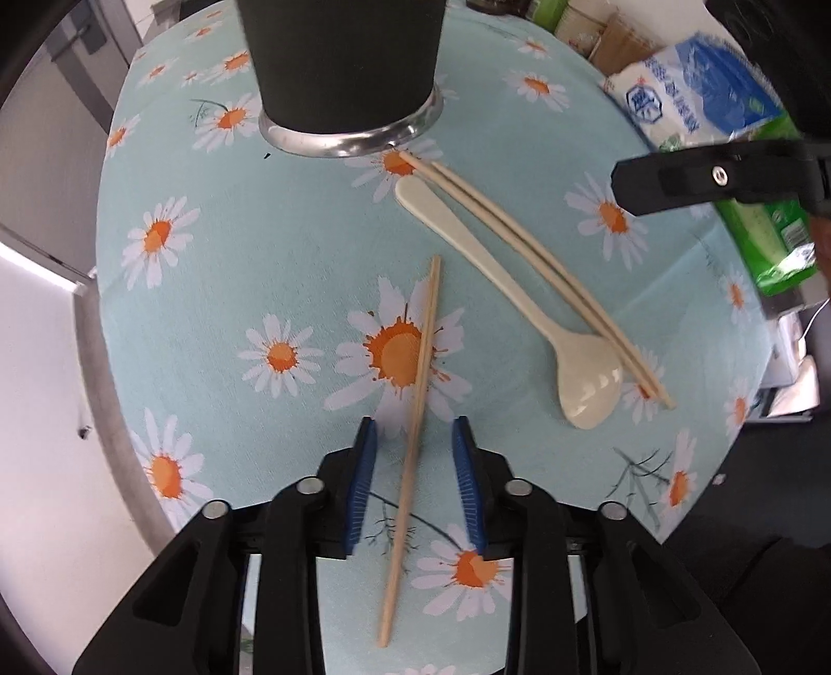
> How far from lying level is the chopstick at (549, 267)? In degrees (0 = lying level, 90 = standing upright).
0 deg
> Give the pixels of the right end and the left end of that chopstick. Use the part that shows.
(671, 410) and (402, 148)
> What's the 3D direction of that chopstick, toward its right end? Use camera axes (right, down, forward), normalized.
(0.73, 0.68, -0.07)
